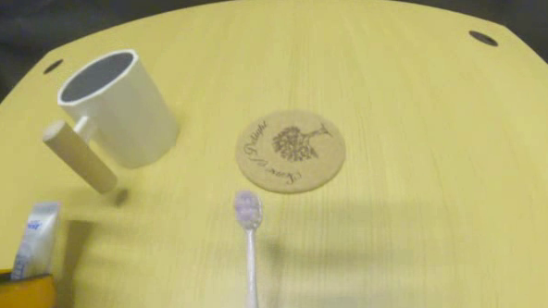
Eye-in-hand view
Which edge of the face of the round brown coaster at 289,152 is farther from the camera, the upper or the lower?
Upper.
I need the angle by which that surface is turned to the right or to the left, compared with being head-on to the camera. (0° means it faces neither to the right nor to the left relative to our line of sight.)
Left by 3 degrees.
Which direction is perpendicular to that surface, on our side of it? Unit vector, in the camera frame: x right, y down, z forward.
[-0.08, -0.60, -0.80]
